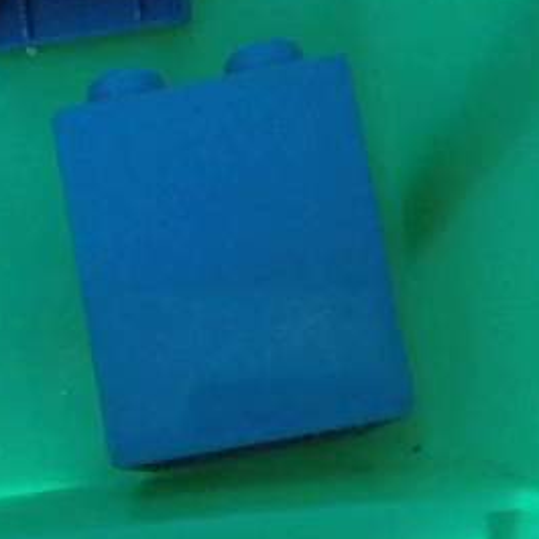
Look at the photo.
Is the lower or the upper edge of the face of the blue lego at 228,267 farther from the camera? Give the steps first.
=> Normal (right, down, forward): (0.04, -0.29, -0.96)
Result: The upper edge.
